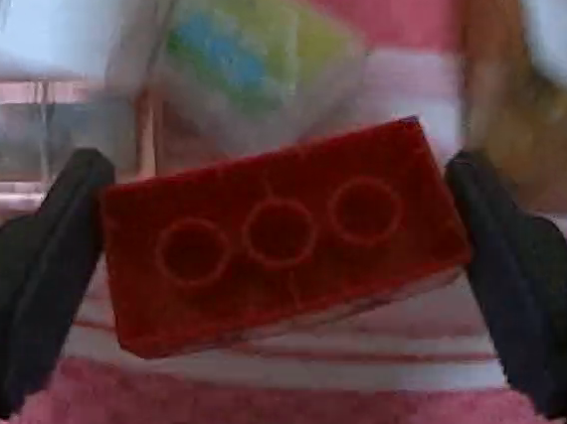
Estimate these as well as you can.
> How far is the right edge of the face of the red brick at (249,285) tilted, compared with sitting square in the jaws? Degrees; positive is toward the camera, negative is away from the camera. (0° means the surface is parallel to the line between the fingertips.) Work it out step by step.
Normal (right, down, forward): [0.01, -0.28, -0.96]
Line between the fingertips: [1.00, 0.00, 0.02]
Result: 1
